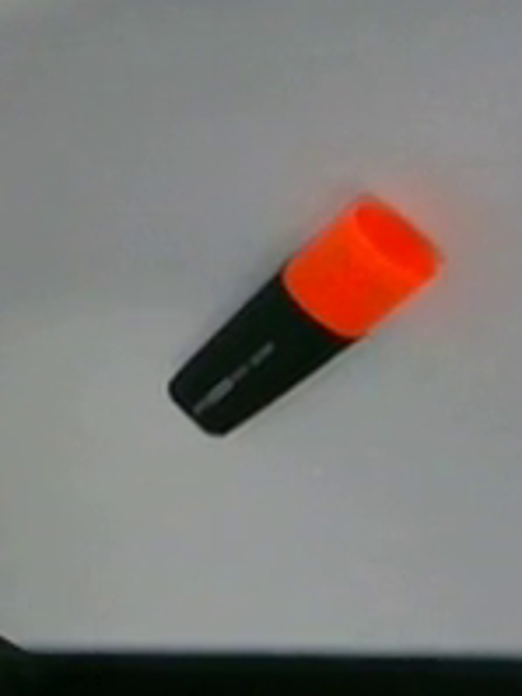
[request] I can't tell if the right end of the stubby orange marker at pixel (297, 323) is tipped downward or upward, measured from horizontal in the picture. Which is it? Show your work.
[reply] Ends: right (414, 227); left (187, 414)
Result: Up
